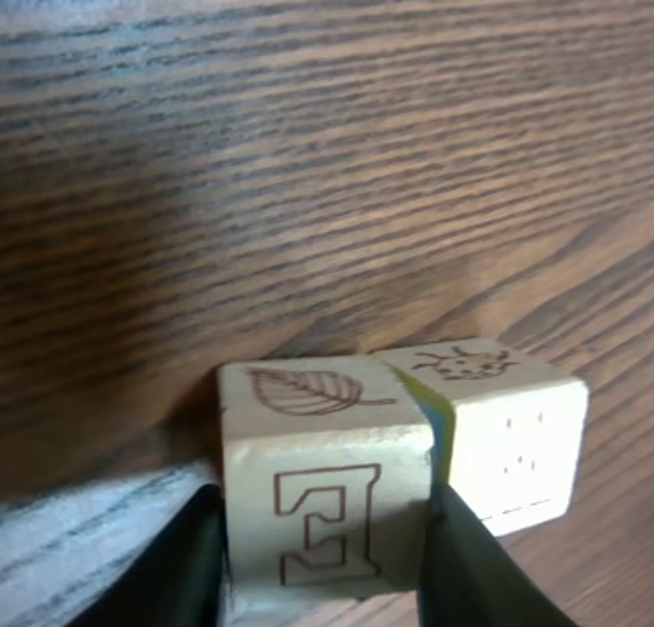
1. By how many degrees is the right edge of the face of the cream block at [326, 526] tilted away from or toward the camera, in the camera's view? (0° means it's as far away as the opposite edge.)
11° away.
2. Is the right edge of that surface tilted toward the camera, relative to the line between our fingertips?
No.
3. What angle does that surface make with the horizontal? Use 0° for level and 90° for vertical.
17°.
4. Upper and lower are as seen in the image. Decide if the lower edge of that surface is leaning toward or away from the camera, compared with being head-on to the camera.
Away.
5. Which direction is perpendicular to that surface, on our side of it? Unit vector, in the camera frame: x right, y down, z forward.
[0.16, 0.26, -0.95]
